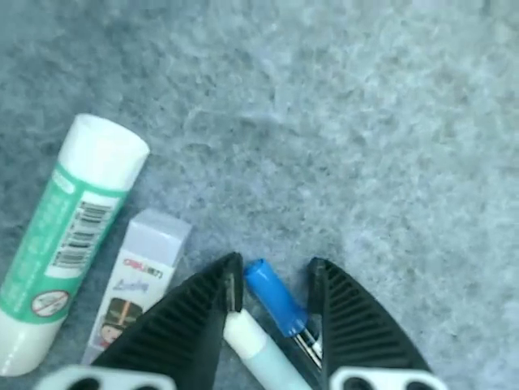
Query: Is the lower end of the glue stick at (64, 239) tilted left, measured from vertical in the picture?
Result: Yes.
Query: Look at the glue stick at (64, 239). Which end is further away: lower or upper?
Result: Lower.
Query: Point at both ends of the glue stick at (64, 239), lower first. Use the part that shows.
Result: (9, 377) and (113, 122)
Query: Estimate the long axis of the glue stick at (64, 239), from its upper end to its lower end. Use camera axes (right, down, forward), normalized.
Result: (-0.47, 0.85, 0.24)
